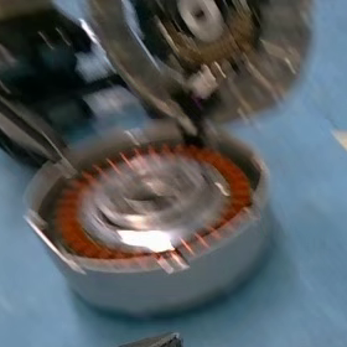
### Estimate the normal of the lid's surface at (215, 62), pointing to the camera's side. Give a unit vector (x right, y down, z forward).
x=-0.18, y=0.47, z=-0.86

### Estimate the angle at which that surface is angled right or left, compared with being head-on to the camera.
7 deg left

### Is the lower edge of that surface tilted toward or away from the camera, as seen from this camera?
away from the camera

